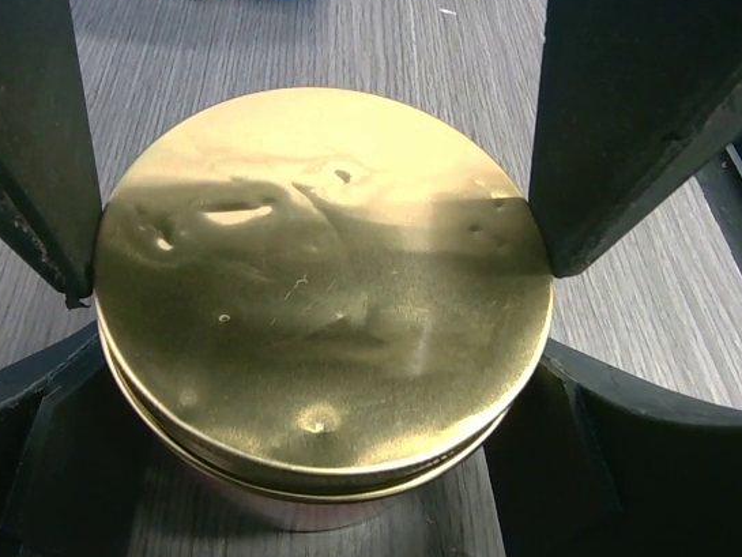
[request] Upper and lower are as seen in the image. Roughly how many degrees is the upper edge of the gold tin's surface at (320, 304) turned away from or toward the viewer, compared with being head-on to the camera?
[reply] 26° away
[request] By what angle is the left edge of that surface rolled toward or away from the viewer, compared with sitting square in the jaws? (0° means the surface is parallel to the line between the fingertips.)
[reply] 3° toward
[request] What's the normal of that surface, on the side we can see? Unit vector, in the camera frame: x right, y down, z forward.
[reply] x=0.14, y=-0.49, z=-0.86
